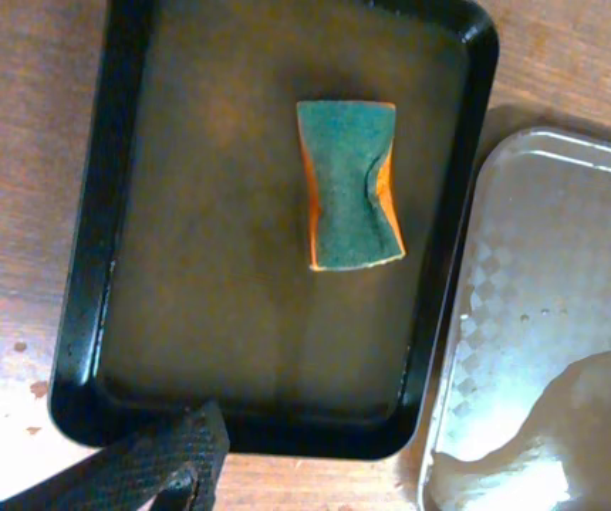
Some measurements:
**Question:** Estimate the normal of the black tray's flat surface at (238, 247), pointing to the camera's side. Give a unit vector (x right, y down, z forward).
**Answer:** x=-0.02, y=0.13, z=-0.99

